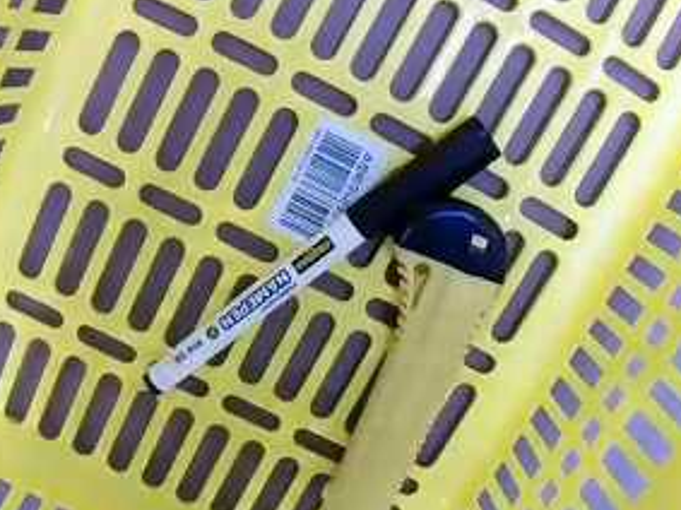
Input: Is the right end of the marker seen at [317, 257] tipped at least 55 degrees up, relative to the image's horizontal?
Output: No
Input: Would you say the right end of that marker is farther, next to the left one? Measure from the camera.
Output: No
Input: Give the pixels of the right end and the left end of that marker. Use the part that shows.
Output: [489, 132] and [148, 386]
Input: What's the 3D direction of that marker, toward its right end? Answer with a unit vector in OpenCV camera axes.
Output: [0.79, -0.59, -0.15]
